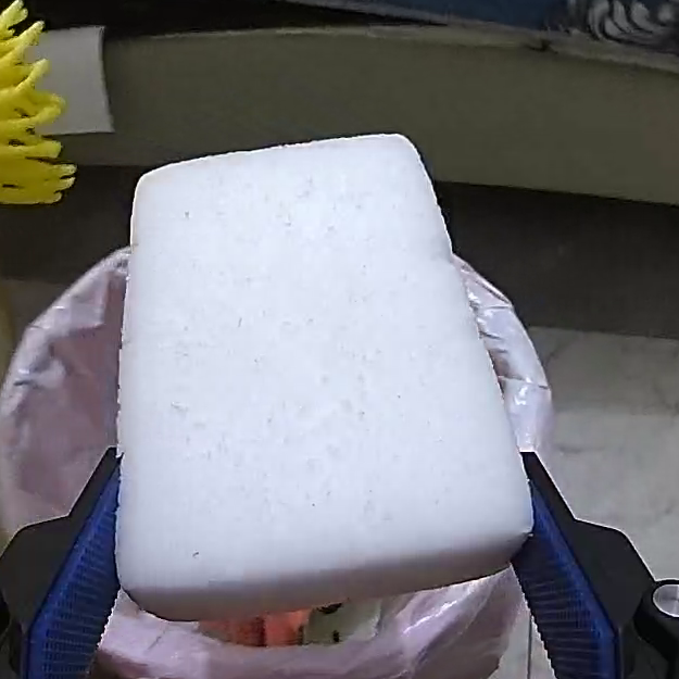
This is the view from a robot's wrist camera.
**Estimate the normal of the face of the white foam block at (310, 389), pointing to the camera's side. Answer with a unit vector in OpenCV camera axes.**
x=-0.03, y=-0.58, z=-0.82

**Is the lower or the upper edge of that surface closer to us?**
the lower edge

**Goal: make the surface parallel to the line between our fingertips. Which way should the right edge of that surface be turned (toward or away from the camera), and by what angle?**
turn it 3 degrees away from the camera

